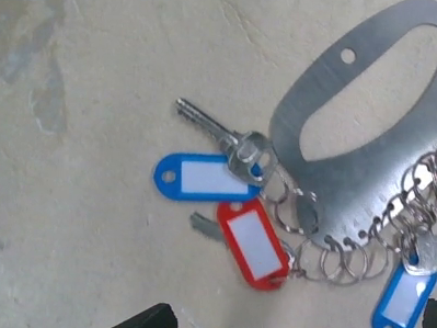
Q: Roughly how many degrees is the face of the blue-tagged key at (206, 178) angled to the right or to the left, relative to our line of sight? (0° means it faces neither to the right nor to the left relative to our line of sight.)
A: to the right by 2°
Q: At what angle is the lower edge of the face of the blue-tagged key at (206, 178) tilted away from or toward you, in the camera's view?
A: toward me by 13°
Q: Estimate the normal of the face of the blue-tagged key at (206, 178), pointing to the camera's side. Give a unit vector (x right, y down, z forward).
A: (0.06, -0.25, -0.97)
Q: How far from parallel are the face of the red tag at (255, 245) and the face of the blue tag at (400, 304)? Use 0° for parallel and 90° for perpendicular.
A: 6°
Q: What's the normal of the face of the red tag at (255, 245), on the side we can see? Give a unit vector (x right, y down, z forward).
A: (0.01, -0.18, -0.98)
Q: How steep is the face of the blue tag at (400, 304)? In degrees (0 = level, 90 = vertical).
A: 5°
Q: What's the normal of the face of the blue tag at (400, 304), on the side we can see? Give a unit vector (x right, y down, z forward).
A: (-0.08, -0.15, -0.99)
